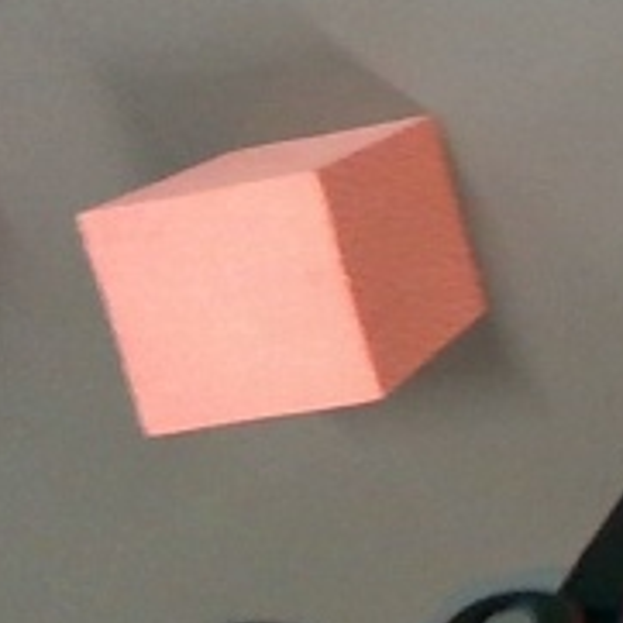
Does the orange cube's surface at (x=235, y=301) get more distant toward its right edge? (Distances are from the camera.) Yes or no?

No

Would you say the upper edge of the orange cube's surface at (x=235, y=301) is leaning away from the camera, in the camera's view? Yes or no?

No

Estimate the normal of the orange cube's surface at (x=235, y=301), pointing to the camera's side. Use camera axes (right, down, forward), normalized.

[-0.46, 0.34, -0.82]

